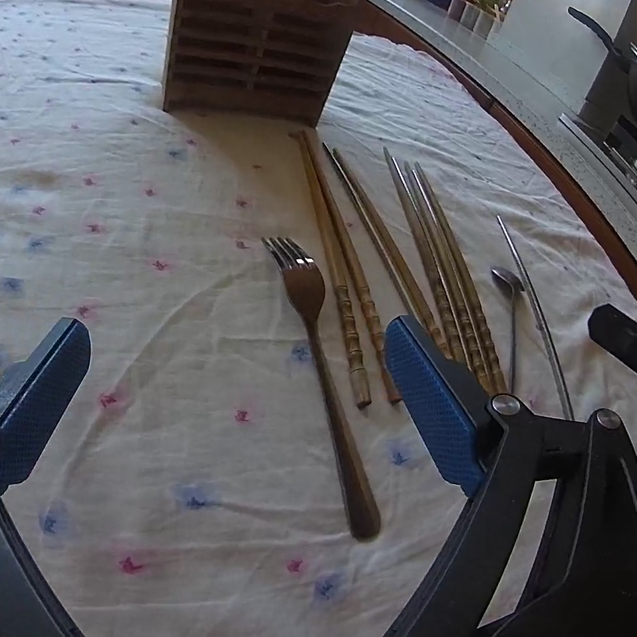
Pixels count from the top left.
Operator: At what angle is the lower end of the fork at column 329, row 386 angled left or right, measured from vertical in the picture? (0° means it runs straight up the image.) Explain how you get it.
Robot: Ends: lower column 365, row 540; upper column 287, row 230
Result: Right by 14°
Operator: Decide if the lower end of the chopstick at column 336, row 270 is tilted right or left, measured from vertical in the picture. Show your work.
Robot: Ends: lower column 364, row 408; upper column 300, row 134
Result: Right
